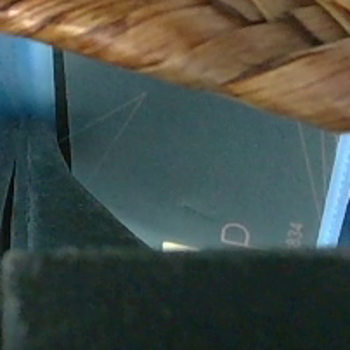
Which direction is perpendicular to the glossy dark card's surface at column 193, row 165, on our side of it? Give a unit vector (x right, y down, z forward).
[-0.22, 0.55, -0.80]

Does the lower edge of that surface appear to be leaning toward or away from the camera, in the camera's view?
Away

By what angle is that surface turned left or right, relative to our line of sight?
Left by 13 degrees

